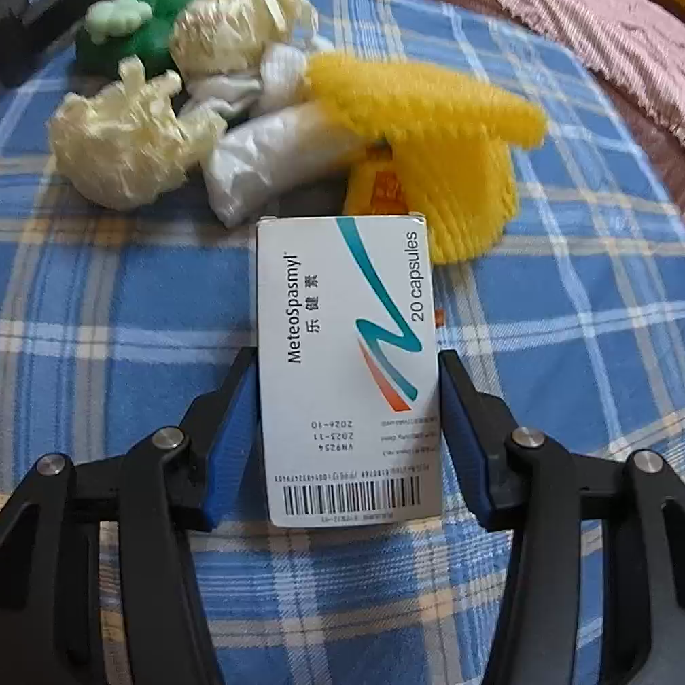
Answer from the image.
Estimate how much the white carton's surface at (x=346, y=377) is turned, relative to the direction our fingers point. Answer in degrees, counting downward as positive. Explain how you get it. Normal (right, down, forward): x=0.05, y=-0.05, z=-1.00
Fingers: x=0.01, y=-0.47, z=0.88
Result: -31
